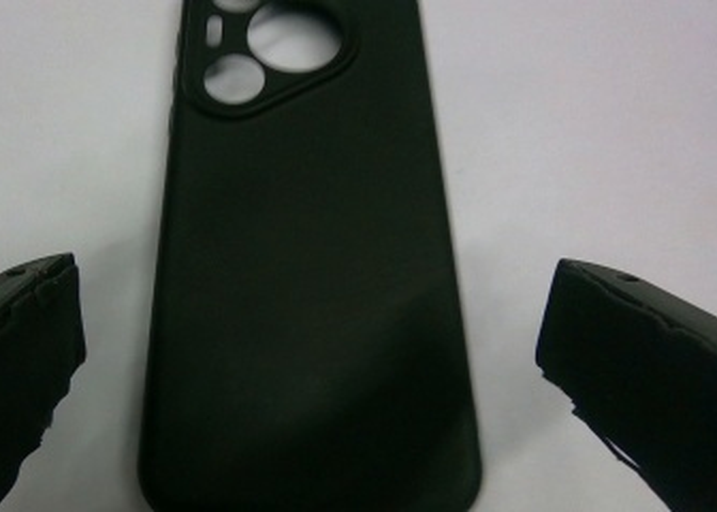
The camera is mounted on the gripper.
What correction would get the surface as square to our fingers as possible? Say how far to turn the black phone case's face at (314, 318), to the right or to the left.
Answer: Turn it 2° left
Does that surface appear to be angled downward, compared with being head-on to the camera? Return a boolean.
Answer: False
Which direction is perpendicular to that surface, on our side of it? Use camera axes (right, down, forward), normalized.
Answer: x=0.21, y=-0.31, z=-0.93
